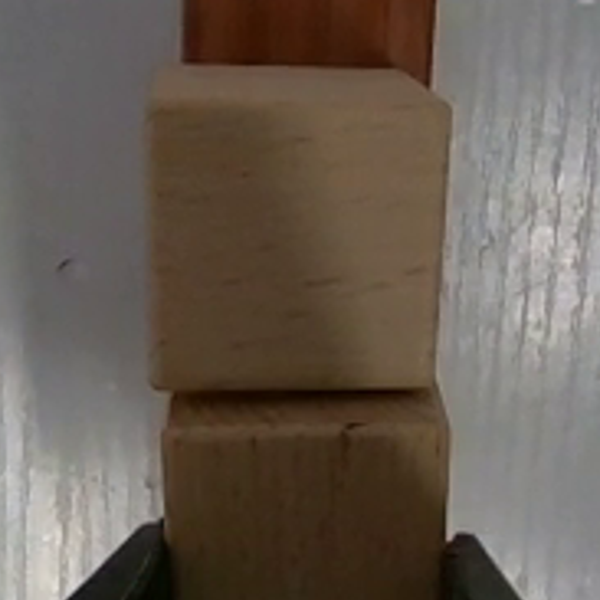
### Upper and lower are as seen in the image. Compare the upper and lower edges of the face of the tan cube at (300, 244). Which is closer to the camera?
upper

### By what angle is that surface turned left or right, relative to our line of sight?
4 degrees right

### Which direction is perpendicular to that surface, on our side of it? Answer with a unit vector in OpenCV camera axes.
(0.06, 0.31, -0.95)

